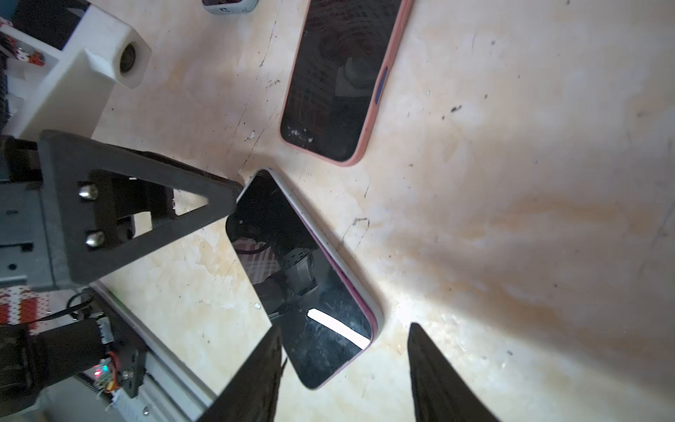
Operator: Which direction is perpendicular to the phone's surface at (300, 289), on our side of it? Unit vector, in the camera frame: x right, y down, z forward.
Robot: [-0.51, -0.02, -0.86]
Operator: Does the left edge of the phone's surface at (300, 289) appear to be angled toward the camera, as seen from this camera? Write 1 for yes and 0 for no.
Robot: 0
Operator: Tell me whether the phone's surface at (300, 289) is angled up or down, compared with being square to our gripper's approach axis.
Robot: up
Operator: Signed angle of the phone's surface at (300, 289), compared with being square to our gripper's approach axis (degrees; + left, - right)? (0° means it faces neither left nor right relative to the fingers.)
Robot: 34
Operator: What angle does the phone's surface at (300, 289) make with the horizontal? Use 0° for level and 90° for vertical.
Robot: 3 degrees
